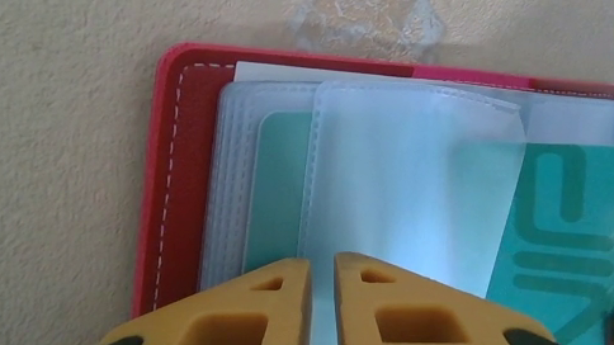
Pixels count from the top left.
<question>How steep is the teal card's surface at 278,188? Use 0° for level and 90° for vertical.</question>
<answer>11°.</answer>
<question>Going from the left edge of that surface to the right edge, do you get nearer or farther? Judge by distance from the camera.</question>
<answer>Farther.</answer>
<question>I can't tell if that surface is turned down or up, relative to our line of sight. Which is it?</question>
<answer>Down.</answer>
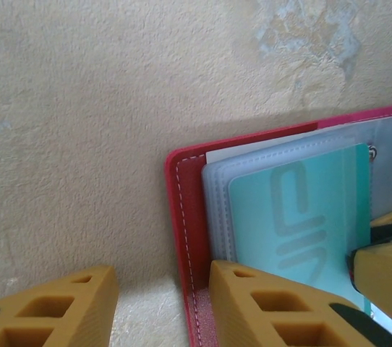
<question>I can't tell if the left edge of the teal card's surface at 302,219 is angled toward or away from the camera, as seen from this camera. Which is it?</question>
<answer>Toward.</answer>
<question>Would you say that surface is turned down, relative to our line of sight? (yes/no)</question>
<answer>Yes.</answer>
